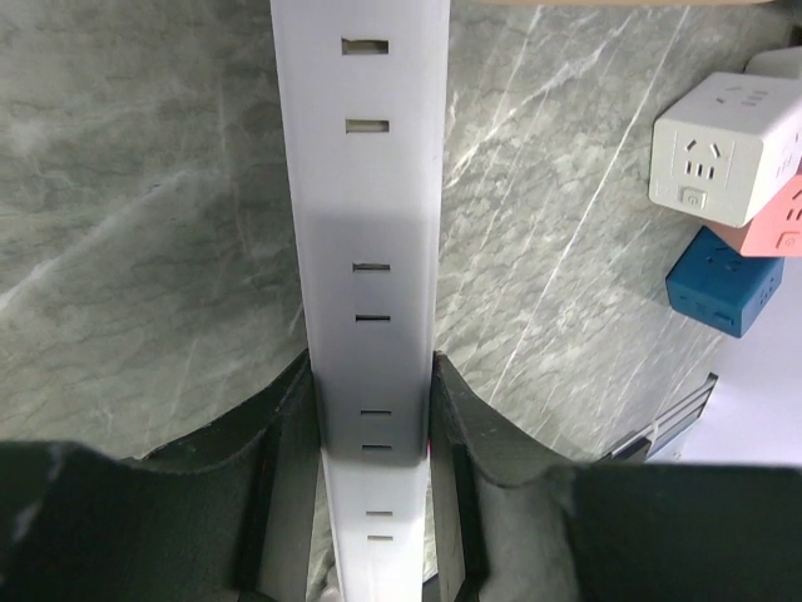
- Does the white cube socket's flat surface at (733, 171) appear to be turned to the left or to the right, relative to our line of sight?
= left
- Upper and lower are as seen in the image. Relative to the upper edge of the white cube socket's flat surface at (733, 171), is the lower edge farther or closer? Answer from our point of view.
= farther
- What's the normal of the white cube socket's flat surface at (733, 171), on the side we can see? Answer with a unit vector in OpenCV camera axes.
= (-0.75, 0.58, -0.32)
